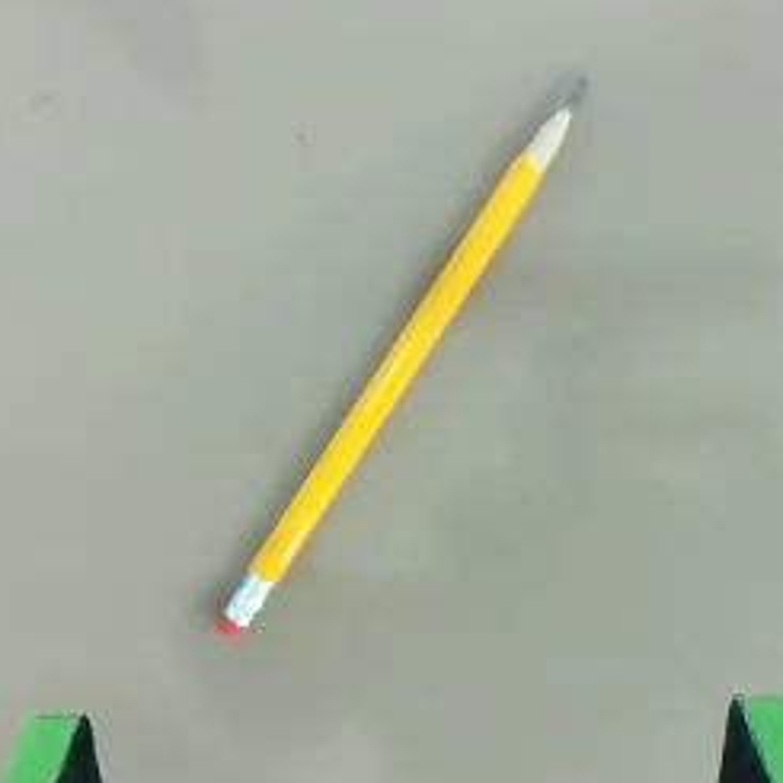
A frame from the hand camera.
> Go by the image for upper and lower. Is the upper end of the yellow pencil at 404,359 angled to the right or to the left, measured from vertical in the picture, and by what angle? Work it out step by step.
Ends: upper 585,83; lower 223,635
Result: 33° right
